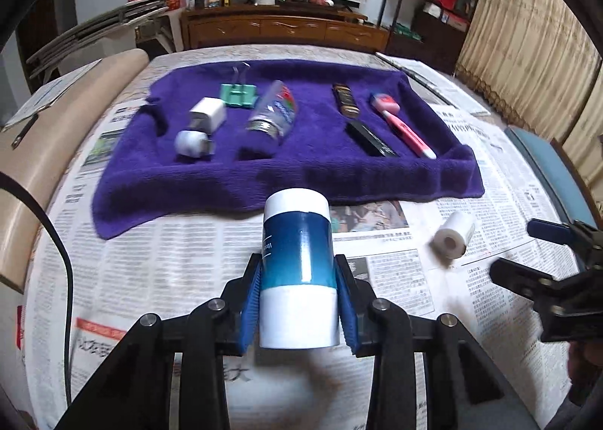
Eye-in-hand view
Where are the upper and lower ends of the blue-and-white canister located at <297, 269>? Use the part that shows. <294, 188> and <302, 348>
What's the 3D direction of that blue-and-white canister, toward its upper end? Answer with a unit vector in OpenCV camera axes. [-0.06, -0.90, 0.43]
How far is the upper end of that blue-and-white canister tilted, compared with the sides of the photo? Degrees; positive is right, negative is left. -3
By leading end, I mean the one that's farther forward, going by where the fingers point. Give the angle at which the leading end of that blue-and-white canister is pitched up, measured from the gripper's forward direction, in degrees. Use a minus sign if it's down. 46
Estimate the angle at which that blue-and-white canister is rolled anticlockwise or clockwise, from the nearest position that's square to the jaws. 4 degrees anticlockwise
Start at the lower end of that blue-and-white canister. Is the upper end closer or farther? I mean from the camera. Farther
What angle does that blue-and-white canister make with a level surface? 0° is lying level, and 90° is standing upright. 7 degrees
